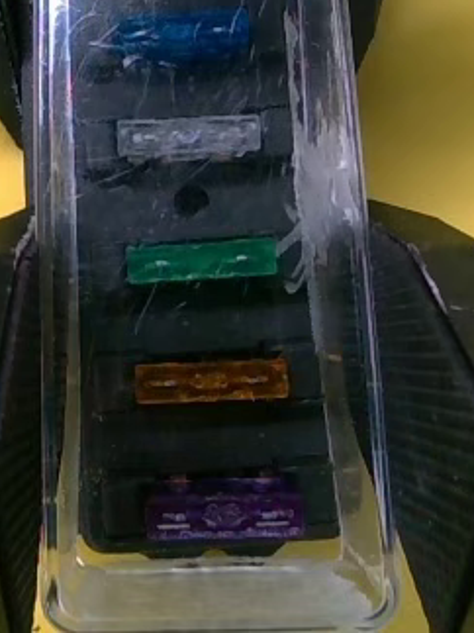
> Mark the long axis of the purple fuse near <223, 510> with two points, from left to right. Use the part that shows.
<145, 508> and <303, 511>
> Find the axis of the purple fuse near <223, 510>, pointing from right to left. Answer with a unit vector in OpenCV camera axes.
x=-1.00, y=0.01, z=-0.08
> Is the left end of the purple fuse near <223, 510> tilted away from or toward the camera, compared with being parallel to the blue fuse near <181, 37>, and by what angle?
Away by 1 degree.
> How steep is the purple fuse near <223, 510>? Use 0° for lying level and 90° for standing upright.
3 degrees.
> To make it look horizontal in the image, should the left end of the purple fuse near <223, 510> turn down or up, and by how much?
Turn it down by 1 degree.
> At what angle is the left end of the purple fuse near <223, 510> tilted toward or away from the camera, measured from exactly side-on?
Toward by 3 degrees.
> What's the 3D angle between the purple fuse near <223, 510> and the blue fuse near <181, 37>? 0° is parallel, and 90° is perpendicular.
3 degrees.
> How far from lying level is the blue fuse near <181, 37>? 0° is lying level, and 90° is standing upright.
1 degree.
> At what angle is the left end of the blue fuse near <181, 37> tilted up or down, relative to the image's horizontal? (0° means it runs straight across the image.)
Down by 3 degrees.
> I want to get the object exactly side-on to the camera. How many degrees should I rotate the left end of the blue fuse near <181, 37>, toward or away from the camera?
Turn it away from the camera by 3 degrees.
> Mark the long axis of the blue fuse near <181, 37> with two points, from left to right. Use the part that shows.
<114, 40> and <250, 34>
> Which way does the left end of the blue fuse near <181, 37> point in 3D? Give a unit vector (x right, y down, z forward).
x=-0.99, y=0.05, z=-0.11
